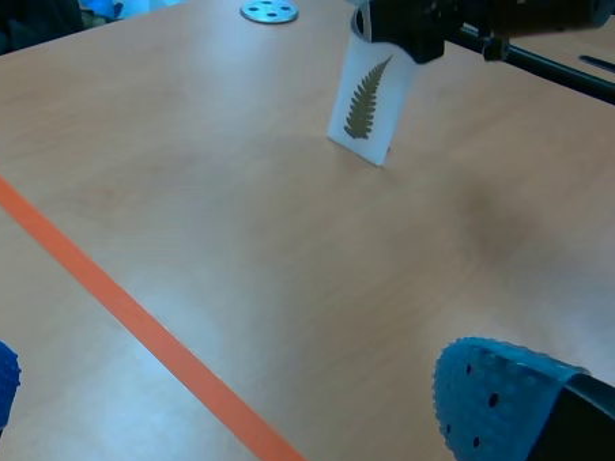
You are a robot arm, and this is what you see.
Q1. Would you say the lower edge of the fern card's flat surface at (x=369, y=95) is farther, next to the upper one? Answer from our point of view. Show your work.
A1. Normal (right, down, forward): x=-0.62, y=0.36, z=-0.70
Result: yes

